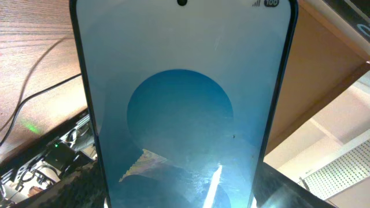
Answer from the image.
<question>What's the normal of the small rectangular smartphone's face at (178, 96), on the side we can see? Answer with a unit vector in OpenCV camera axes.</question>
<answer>[-0.05, 0.38, -0.93]</answer>
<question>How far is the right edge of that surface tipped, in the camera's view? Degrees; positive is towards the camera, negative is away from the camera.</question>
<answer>5</answer>
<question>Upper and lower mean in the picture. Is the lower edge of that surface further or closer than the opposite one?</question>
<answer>Further.</answer>
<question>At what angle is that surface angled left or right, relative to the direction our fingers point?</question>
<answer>2° left.</answer>
